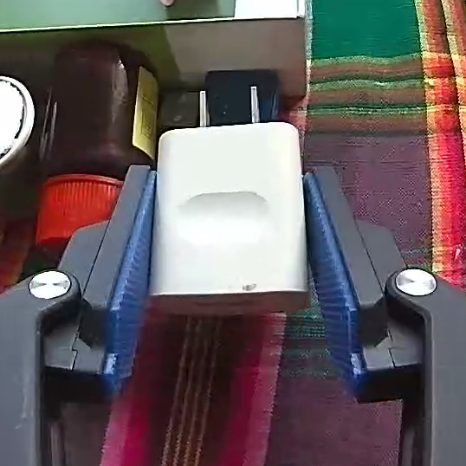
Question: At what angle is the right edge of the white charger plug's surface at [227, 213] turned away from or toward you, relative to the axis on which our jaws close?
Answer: Toward me by 5 degrees

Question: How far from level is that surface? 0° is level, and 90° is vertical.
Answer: 7 degrees

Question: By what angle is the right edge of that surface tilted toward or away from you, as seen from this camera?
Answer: Toward me by 5 degrees

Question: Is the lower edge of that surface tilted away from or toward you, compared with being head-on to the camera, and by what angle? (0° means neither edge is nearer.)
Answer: Toward me by 18 degrees

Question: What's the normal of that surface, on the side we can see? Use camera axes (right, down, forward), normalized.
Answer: [-0.08, -0.27, -0.96]

